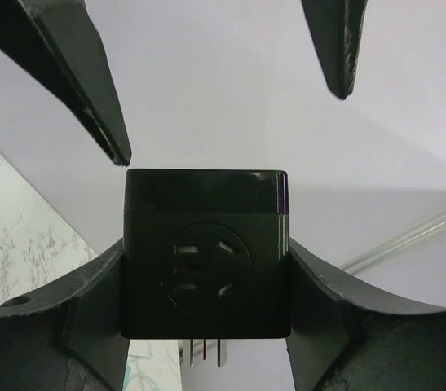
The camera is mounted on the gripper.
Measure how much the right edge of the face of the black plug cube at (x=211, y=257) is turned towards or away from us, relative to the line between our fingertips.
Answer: Away by 3°.
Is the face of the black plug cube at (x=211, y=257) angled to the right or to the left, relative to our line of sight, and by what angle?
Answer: Right by 3°.
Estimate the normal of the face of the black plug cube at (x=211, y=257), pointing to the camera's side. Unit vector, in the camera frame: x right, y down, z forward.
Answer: x=0.09, y=-0.10, z=-0.99
